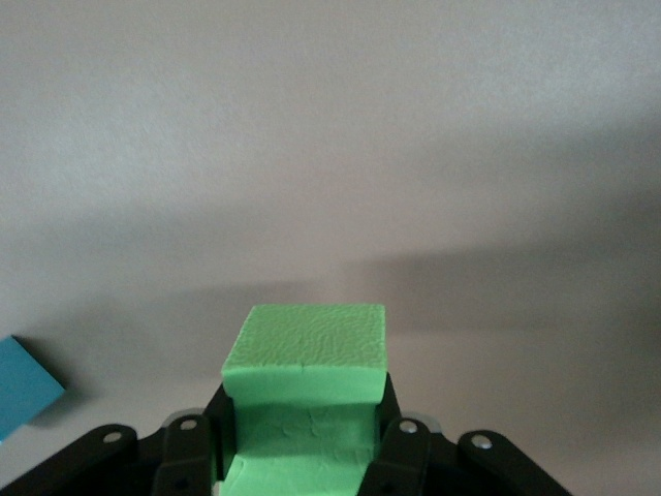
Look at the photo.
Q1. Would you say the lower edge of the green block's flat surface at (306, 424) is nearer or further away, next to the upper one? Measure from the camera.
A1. further away

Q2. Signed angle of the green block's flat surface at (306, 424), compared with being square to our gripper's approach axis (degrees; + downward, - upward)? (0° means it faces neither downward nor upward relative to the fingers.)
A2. 6

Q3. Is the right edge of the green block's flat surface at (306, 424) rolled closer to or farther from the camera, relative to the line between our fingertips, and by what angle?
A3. closer to the camera by 2 degrees

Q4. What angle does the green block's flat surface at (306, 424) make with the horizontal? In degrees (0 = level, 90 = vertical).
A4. 4 degrees

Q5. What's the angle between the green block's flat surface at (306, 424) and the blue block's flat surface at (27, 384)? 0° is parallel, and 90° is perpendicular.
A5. 86 degrees

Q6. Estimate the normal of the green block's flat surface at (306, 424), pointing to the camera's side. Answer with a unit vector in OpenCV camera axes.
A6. x=-0.04, y=0.18, z=-0.98

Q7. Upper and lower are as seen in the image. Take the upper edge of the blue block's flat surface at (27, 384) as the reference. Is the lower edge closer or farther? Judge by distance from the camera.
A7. closer

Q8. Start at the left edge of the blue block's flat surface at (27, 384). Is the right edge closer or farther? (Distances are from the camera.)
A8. farther

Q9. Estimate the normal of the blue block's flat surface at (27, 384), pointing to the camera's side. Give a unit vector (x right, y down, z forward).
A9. x=0.79, y=-0.57, z=-0.21

